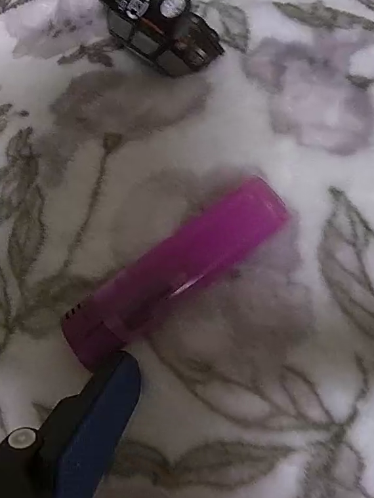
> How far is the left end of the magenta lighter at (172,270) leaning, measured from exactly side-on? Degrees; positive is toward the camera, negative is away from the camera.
0
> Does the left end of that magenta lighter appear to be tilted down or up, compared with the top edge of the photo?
down
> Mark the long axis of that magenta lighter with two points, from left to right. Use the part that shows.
(69,347) and (278,195)
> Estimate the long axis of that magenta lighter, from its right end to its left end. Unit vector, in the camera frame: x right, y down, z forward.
x=-0.81, y=0.58, z=-0.07
